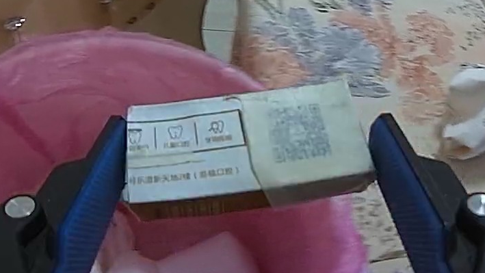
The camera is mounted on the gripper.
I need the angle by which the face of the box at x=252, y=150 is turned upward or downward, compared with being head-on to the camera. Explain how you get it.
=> Normal (right, down, forward): x=-0.02, y=-0.40, z=-0.91
Result: 22 degrees up
